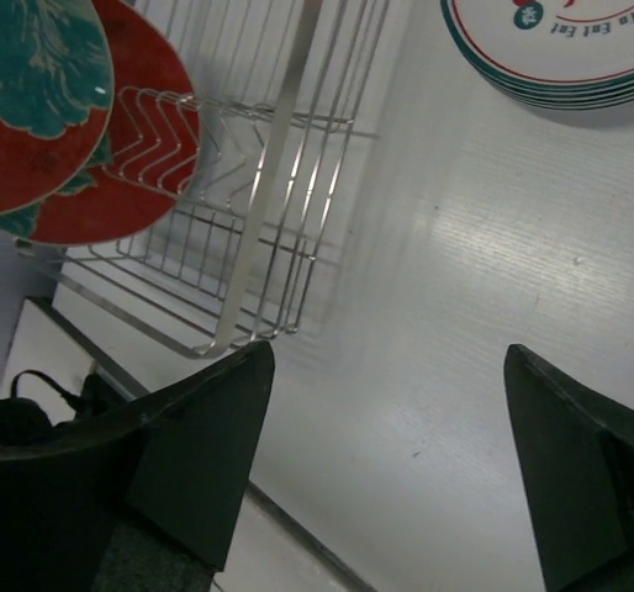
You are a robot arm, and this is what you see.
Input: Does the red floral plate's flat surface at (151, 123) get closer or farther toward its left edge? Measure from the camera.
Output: closer
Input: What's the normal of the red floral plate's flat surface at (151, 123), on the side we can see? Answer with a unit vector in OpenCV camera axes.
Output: [0.42, 0.29, -0.86]
